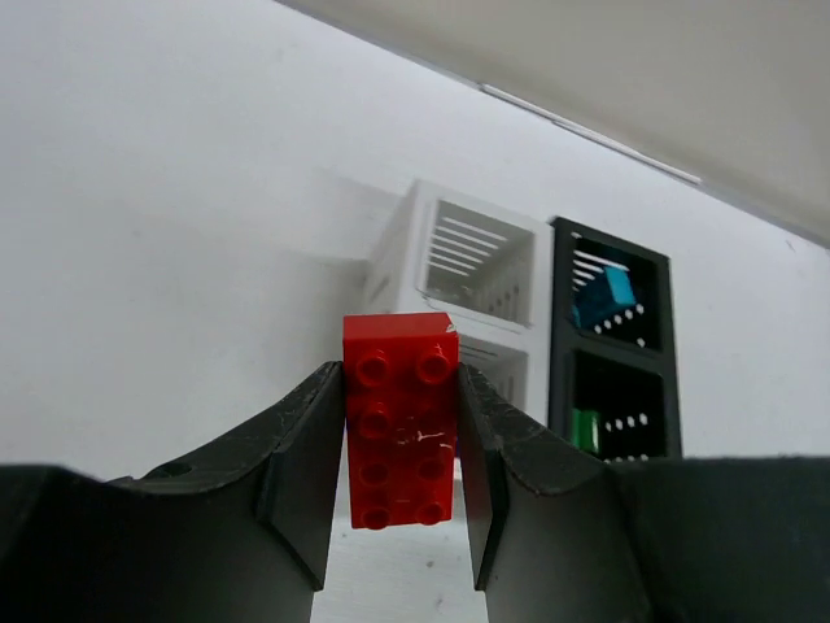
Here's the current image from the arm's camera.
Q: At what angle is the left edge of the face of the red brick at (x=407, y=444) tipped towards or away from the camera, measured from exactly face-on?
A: Towards by 1 deg.
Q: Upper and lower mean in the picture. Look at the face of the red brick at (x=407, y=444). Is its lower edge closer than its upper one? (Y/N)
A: N
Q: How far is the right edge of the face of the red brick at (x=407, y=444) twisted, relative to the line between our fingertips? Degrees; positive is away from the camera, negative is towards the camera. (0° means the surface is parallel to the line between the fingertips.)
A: 2
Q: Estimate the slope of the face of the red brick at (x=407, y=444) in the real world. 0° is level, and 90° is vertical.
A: 42 deg.
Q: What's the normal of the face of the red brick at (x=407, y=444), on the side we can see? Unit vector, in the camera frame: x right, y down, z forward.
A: x=0.03, y=0.29, z=-0.96
